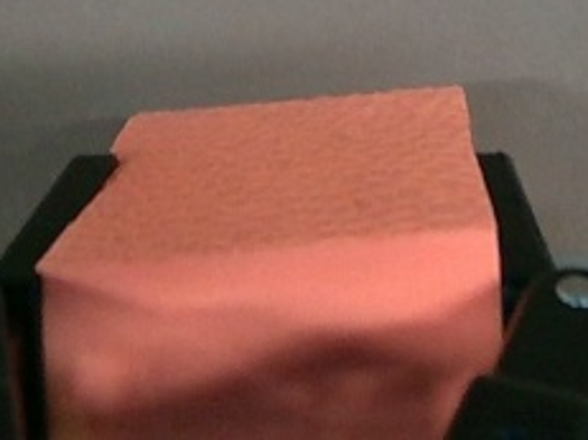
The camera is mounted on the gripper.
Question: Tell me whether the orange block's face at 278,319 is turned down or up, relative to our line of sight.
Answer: down

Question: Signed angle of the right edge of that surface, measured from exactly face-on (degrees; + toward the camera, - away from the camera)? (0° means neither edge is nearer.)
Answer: 4

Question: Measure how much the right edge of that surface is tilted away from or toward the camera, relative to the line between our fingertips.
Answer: 0 degrees

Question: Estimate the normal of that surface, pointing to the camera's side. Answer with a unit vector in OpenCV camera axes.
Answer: x=-0.06, y=0.38, z=-0.92

